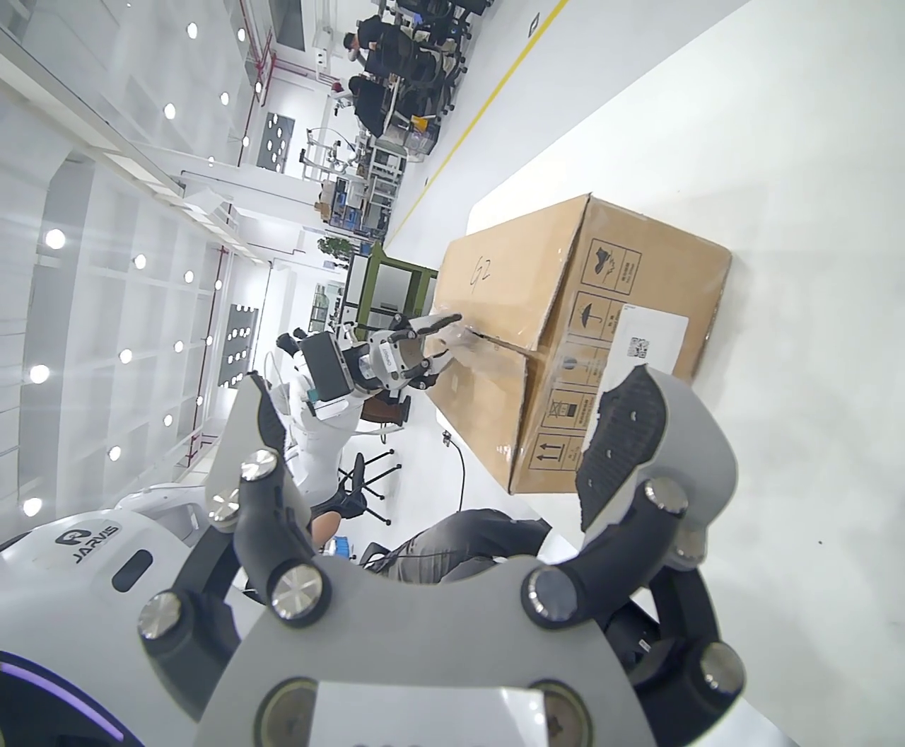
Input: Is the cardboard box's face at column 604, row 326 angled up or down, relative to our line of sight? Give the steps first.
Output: Normal (right, down, forward): x=0.27, y=0.28, z=-0.92
Result: down
